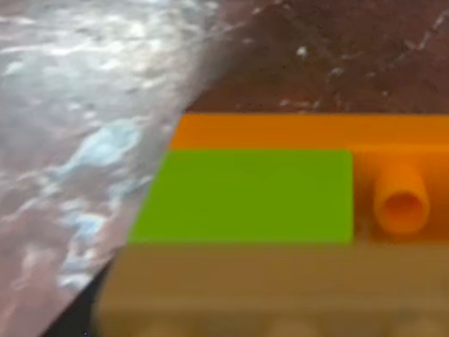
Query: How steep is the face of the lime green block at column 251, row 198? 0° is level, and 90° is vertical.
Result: 83 deg
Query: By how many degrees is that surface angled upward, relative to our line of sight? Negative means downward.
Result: 43
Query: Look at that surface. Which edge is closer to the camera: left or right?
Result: Right
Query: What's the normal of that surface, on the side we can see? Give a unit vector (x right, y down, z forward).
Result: [-0.13, -0.71, -0.69]
